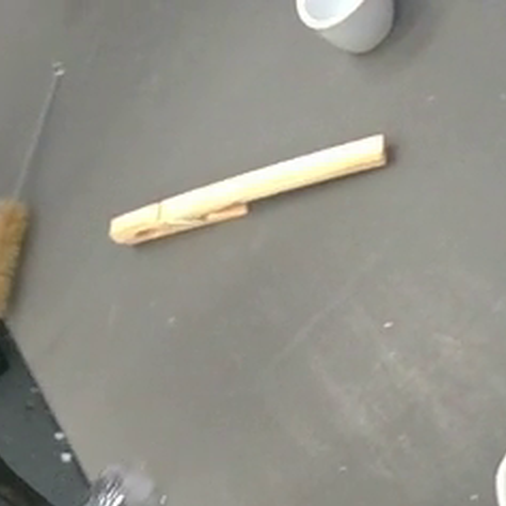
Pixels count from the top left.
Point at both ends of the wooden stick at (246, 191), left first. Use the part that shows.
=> (111, 237) and (386, 144)
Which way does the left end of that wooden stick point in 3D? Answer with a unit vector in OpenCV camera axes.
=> (-0.84, 0.23, 0.50)
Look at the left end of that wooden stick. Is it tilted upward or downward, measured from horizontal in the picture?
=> Down
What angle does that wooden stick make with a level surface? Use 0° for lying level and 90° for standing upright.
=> 1°
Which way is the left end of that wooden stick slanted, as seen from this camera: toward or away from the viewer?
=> Away
